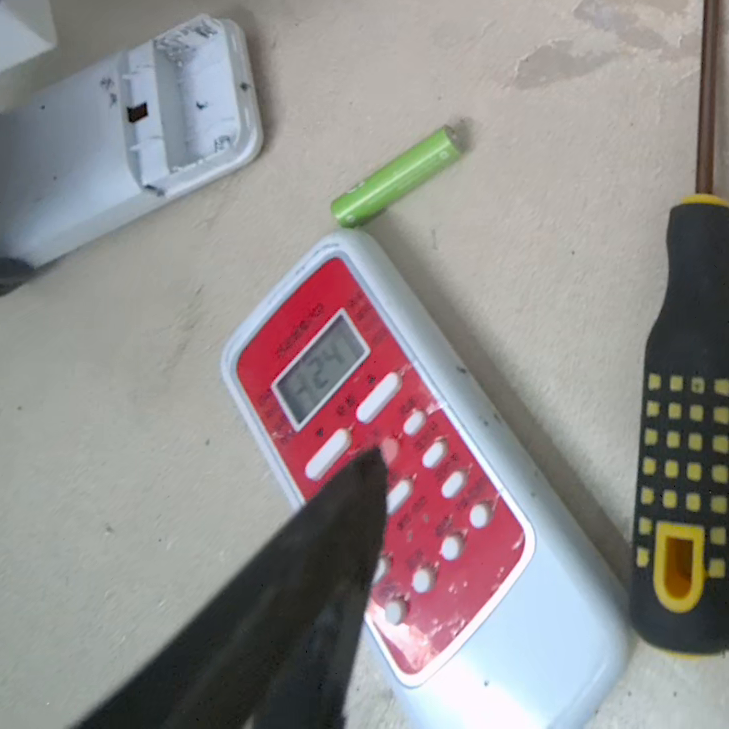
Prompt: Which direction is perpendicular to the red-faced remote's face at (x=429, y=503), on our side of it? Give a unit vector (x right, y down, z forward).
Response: [-0.56, -0.03, -0.83]

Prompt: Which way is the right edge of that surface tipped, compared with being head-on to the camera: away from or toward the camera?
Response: toward

